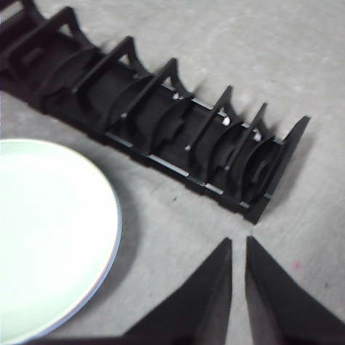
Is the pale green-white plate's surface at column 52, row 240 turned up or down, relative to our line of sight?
Up
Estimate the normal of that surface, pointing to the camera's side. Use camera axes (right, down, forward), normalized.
(0.02, -0.47, -0.88)
